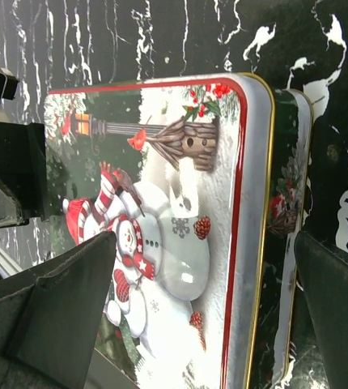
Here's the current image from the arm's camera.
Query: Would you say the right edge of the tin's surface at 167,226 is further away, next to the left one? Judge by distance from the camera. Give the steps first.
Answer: Normal (right, down, forward): x=-0.75, y=0.11, z=-0.66
Result: No
